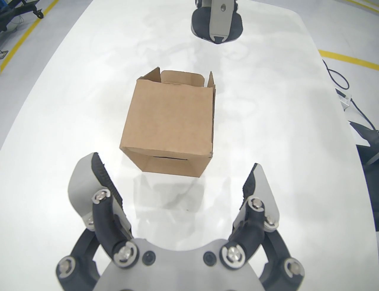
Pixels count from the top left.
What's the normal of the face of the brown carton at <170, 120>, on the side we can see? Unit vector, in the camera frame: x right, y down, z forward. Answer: (0.10, -0.42, -0.90)
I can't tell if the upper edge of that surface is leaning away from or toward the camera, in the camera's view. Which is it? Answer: Away
